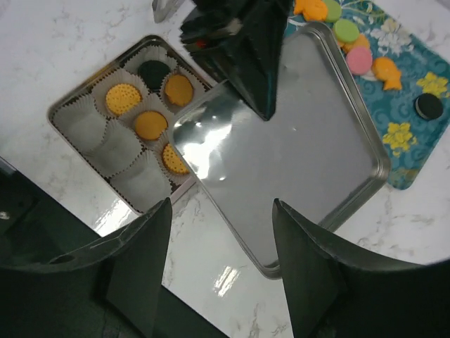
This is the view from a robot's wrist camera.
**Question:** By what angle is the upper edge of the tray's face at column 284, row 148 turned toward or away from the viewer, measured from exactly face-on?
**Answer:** 3° toward

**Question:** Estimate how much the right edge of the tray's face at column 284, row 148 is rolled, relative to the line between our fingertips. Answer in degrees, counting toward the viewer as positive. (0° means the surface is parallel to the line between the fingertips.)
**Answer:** -21

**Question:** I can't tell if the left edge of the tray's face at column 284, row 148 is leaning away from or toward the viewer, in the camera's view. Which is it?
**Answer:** toward

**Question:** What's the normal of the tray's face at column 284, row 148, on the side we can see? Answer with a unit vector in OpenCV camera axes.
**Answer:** x=0.37, y=0.10, z=-0.92

